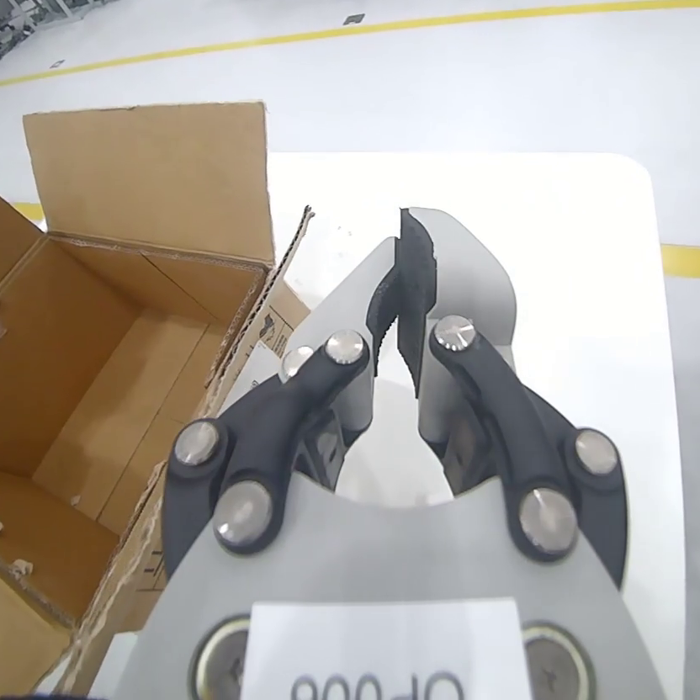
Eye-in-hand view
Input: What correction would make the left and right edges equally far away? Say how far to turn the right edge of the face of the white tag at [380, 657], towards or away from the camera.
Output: turn it away from the camera by 1°
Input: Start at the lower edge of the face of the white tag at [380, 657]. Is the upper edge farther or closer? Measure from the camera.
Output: farther
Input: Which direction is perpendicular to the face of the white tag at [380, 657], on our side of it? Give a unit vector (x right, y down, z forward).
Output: x=-0.06, y=-0.72, z=-0.69
